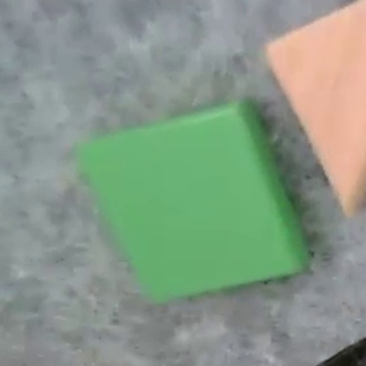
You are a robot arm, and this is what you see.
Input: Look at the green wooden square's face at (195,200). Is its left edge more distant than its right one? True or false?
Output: True
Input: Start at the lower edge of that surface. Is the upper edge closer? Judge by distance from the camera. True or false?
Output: True
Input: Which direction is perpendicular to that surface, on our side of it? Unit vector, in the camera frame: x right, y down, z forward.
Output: x=-0.39, y=0.31, z=-0.87
